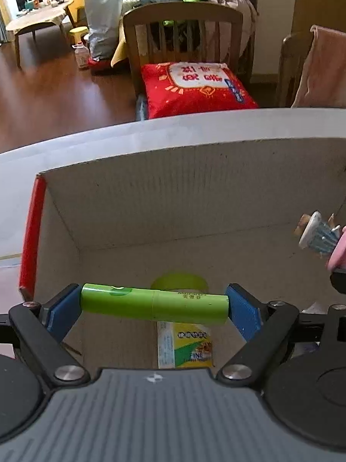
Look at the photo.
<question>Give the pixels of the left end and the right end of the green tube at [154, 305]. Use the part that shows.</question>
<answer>[80, 297] and [228, 310]</answer>
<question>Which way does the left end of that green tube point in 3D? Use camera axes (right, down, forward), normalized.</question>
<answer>[-1.00, -0.07, 0.03]</answer>
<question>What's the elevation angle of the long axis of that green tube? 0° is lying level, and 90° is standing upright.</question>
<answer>2°</answer>
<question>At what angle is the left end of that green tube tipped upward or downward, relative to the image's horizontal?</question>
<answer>5° upward</answer>
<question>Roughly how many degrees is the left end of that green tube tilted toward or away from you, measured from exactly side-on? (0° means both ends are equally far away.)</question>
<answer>5° away from me</answer>
